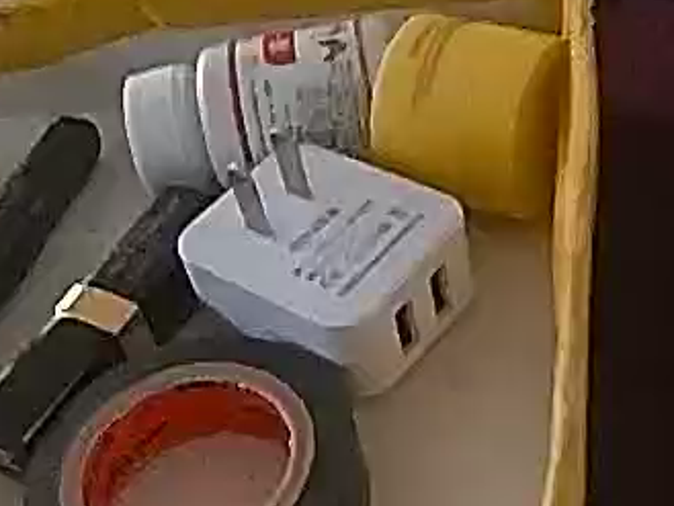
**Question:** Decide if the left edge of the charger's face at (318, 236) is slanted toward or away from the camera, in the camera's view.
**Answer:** Away

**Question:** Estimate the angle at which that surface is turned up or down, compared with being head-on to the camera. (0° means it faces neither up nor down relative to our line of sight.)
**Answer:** Up by 47°

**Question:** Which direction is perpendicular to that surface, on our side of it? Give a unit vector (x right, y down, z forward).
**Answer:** (-0.20, -0.71, -0.68)

